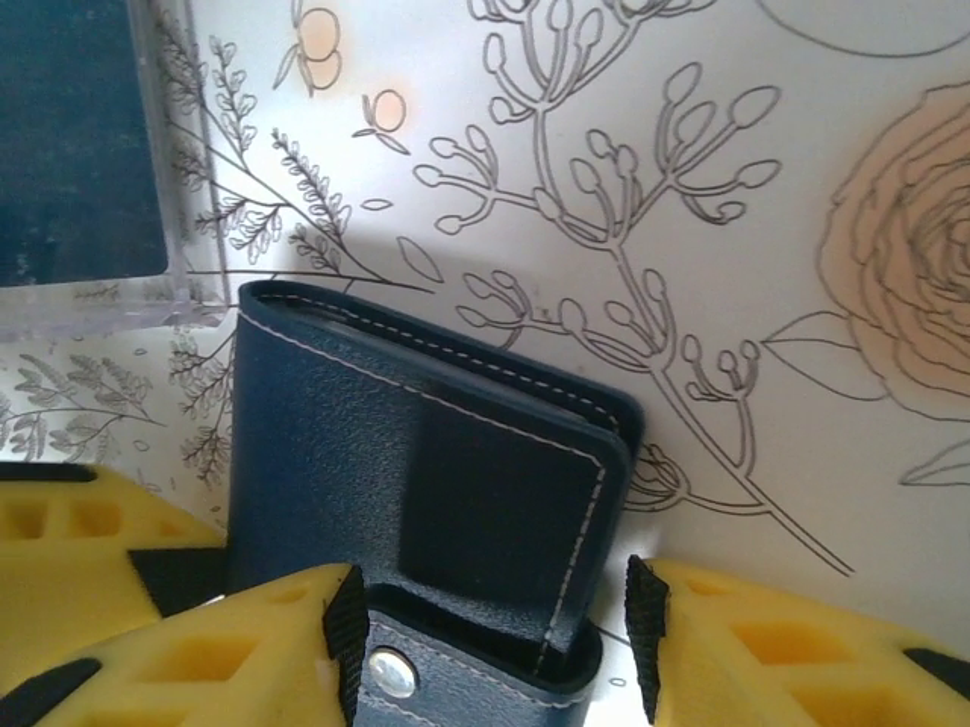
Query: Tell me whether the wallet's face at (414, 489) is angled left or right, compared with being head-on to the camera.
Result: left
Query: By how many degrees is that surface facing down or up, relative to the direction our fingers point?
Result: up by 12°
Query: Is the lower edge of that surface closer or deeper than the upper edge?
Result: deeper
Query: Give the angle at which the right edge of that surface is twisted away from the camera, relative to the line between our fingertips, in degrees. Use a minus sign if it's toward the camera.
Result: -23
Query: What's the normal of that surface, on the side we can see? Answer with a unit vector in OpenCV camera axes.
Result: x=-0.40, y=0.22, z=-0.89
